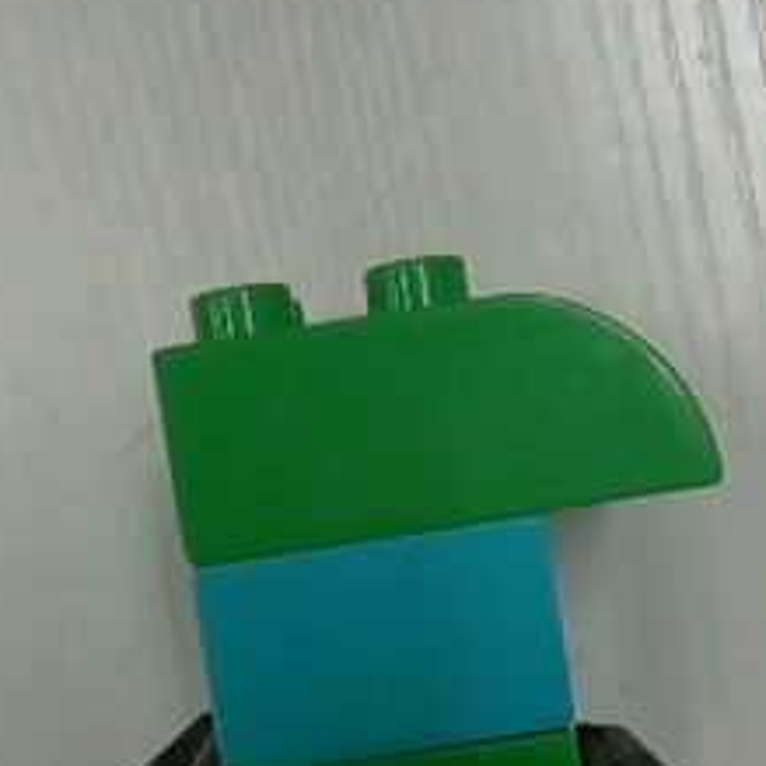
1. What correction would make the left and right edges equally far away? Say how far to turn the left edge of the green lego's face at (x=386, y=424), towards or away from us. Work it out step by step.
Normal (right, down, forward): [0.01, -0.05, -1.00]
Result: Turn it 1 degree away from us
